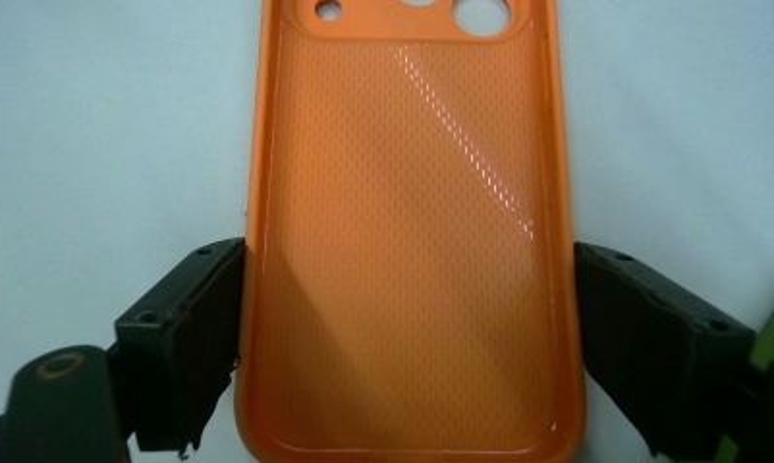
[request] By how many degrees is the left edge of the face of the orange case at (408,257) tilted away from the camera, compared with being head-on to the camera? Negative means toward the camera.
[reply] -5
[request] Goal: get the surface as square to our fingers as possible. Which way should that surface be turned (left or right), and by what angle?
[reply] turn it right by 2 deg
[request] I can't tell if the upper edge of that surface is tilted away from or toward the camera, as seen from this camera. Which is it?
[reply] away from the camera
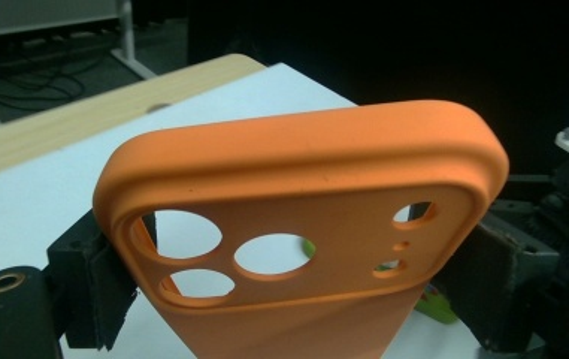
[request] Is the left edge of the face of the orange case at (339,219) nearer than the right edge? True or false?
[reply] true
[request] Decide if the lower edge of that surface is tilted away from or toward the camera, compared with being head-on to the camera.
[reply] away from the camera
